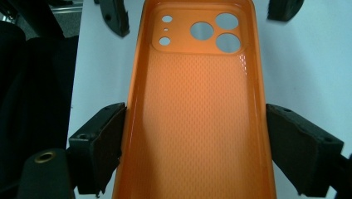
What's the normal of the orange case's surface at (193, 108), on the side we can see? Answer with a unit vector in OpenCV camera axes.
[-0.02, -0.34, -0.94]
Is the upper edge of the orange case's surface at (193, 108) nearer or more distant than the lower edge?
More distant
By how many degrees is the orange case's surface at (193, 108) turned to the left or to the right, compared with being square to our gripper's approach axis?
Left by 2 degrees
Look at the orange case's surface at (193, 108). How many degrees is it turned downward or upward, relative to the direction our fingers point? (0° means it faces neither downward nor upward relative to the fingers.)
Up by 38 degrees
